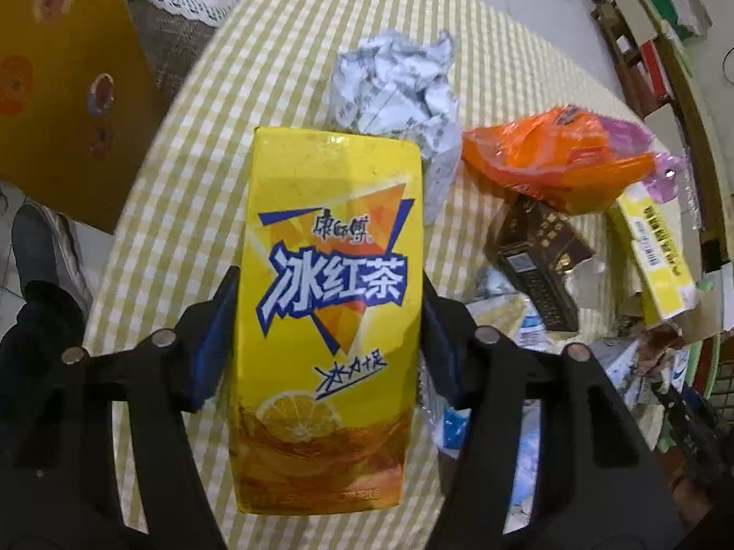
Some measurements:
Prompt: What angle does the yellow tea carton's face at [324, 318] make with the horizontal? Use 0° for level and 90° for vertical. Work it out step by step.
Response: Normal (right, down, forward): [0.28, 0.00, -0.96]
Up: [0.31, -0.06, -0.95]
Result: 4 degrees

